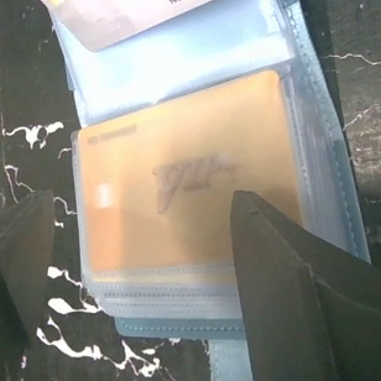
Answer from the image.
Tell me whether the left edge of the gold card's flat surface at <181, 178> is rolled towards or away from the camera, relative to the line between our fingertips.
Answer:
away
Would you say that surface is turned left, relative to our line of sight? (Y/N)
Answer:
Y
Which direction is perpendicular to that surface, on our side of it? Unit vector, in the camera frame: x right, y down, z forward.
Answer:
x=-0.58, y=0.01, z=-0.82
